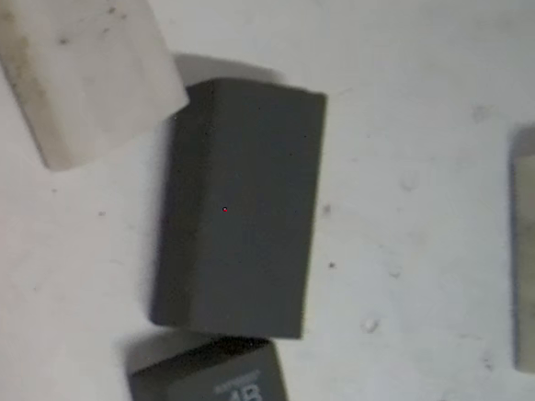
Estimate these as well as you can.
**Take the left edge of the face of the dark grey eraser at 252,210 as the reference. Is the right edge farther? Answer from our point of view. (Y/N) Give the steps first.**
Normal (right, down, forward): [0.71, -0.03, -0.70]
Result: Y

